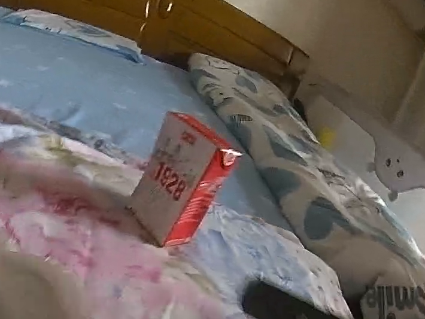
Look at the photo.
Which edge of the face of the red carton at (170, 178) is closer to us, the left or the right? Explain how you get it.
Normal (right, down, forward): x=-0.51, y=-0.09, z=-0.85
Result: right
